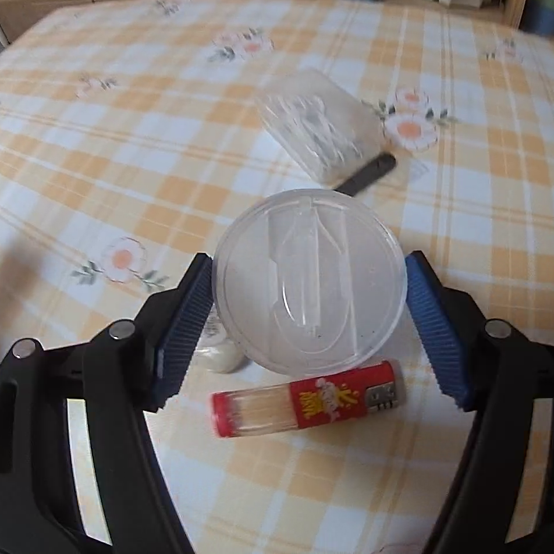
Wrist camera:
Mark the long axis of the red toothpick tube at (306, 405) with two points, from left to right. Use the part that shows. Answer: (212, 416) and (398, 383)
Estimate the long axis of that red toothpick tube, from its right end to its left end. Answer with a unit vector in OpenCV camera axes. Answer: (-0.96, 0.23, 0.18)
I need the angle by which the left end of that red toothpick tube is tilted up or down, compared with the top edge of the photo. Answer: down by 10°
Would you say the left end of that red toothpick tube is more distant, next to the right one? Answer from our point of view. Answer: yes
